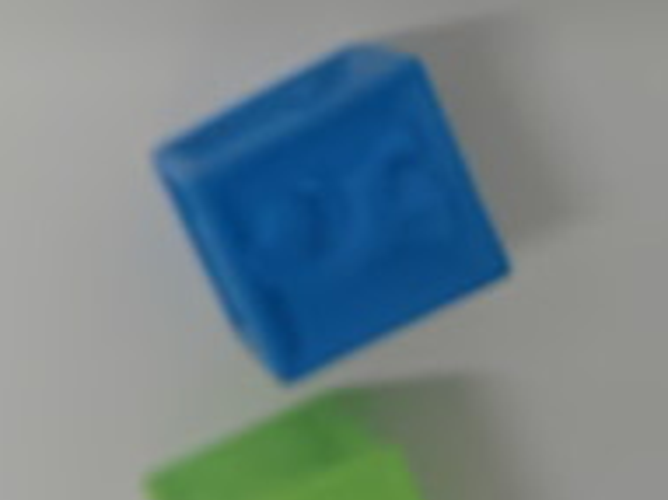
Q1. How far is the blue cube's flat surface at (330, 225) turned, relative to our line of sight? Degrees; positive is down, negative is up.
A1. 6

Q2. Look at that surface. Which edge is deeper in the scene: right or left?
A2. right

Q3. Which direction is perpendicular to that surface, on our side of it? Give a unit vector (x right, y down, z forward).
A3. (0.19, 0.12, -0.98)

